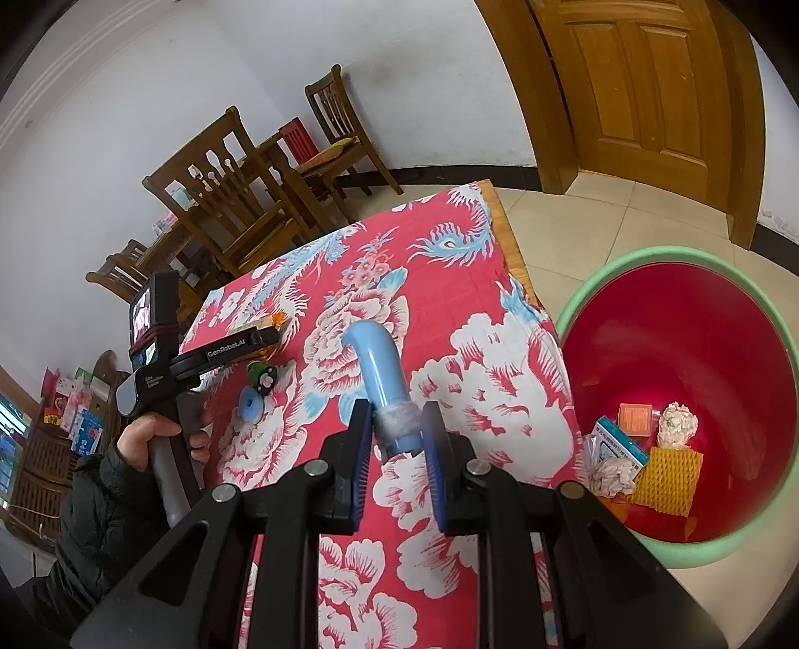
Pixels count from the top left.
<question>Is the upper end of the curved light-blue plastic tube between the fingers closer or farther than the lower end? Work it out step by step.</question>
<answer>Ends: upper 364,318; lower 408,457
Axis, lower to upper (right, down, forward): (-0.30, -0.79, 0.53)
Result: farther</answer>
